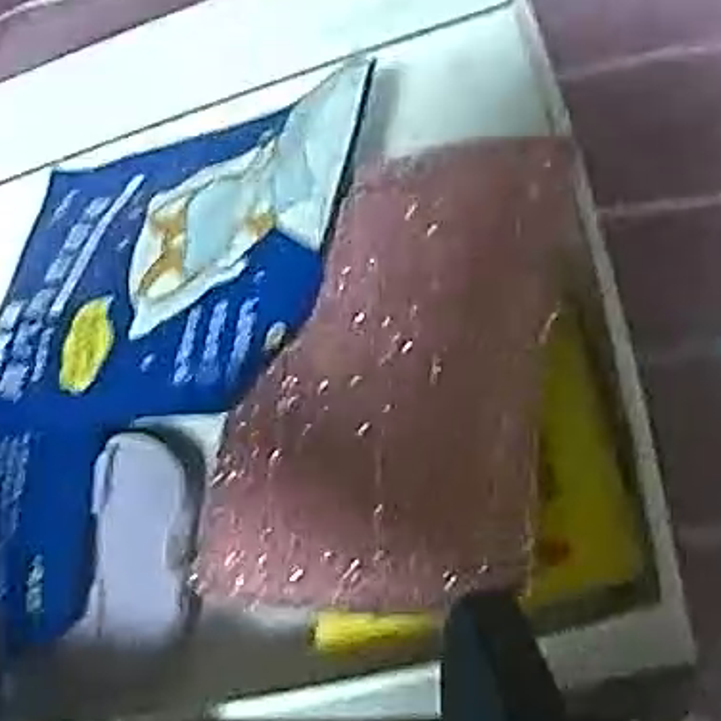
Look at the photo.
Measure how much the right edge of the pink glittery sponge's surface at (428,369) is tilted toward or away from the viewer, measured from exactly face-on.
22 degrees toward the viewer
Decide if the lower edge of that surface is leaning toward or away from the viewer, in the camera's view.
Toward the viewer
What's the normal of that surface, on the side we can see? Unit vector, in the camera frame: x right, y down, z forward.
[-0.39, -0.41, -0.82]
